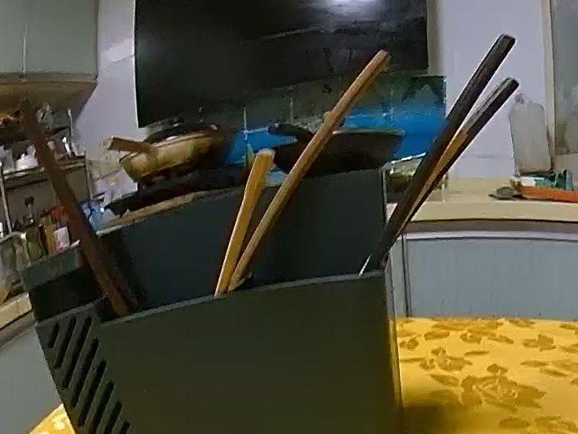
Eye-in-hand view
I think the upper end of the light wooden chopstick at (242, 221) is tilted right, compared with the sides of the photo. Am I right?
Yes
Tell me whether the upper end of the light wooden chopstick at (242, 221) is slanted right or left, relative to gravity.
Right
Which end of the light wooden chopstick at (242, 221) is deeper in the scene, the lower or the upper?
The lower end
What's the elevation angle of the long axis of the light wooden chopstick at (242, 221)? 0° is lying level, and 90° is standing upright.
54 degrees
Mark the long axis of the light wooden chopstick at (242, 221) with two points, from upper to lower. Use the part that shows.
(268, 149) and (221, 295)
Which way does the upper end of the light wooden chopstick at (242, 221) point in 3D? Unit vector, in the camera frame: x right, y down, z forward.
[0.29, -0.83, -0.47]
